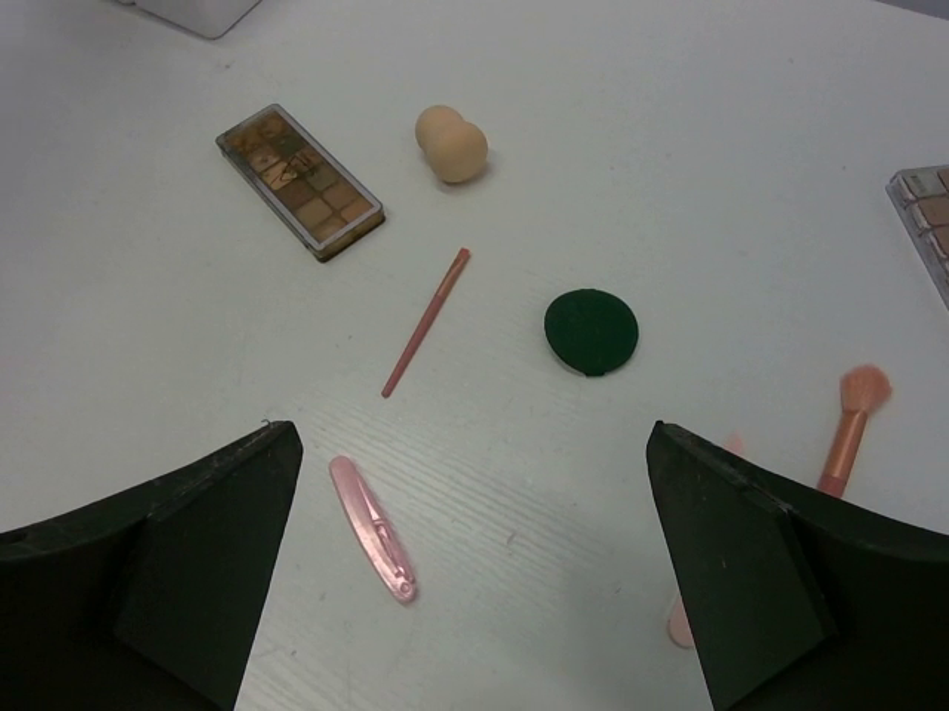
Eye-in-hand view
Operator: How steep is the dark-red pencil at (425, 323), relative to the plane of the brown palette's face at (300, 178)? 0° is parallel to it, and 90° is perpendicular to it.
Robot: 1°
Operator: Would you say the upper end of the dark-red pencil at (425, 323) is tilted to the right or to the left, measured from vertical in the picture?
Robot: right
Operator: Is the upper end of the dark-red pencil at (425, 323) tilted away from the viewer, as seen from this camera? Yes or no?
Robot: yes
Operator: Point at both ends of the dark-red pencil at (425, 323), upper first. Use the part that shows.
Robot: (467, 249) and (384, 397)
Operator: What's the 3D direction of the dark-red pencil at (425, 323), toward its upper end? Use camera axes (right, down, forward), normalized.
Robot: [0.42, -0.83, 0.36]
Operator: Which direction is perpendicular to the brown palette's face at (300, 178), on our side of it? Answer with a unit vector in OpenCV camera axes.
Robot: [-0.05, -0.40, -0.91]
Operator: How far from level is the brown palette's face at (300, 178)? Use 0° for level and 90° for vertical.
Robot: 1°
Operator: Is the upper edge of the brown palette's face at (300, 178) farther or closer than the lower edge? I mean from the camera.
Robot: farther
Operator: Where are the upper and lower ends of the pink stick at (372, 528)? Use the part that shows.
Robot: (334, 458) and (412, 600)
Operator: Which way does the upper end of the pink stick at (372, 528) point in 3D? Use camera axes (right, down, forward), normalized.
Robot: [-0.54, -0.76, 0.36]
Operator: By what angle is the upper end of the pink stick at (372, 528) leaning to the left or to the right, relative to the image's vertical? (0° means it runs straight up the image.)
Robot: left by 29°
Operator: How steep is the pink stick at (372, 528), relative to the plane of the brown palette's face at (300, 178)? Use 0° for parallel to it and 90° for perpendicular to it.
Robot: 0°
